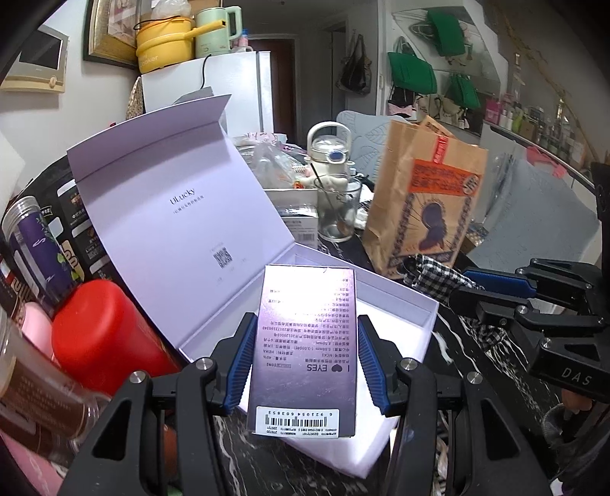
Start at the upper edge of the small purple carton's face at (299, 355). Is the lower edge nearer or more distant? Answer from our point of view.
Nearer
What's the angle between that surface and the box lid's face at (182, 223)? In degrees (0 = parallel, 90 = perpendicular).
42 degrees
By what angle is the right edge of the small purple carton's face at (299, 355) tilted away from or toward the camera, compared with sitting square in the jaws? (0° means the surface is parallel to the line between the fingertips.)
0 degrees
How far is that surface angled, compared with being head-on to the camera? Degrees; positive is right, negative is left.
0
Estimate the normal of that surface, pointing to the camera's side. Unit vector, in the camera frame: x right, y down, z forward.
[0.02, -0.57, -0.82]
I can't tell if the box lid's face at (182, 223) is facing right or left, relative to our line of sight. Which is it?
Right
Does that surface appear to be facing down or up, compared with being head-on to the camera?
Up
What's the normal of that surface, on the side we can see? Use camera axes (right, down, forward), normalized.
[0.64, -0.22, -0.73]
